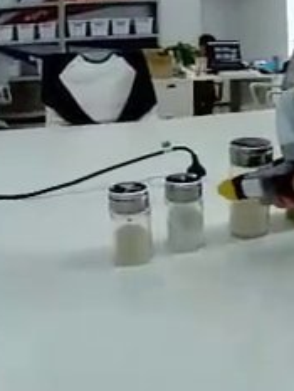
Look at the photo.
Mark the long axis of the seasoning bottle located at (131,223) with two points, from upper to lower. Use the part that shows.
(127,182) and (135,264)

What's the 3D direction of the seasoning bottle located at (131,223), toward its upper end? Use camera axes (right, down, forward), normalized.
x=-0.06, y=-0.93, z=-0.36

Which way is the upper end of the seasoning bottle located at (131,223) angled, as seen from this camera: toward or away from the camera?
Toward

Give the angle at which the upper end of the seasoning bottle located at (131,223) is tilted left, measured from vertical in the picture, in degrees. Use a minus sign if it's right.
6

